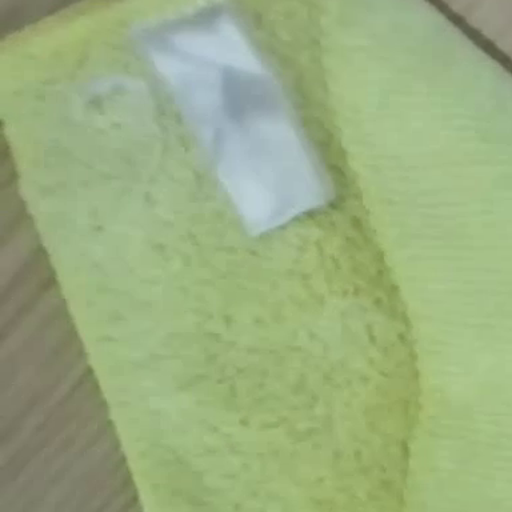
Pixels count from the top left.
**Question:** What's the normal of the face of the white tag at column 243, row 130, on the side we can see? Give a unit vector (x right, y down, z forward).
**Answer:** (-0.51, -0.04, -0.86)

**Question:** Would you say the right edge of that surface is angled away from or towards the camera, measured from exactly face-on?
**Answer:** towards the camera

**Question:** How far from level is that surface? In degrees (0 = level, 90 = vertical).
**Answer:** 1 degree

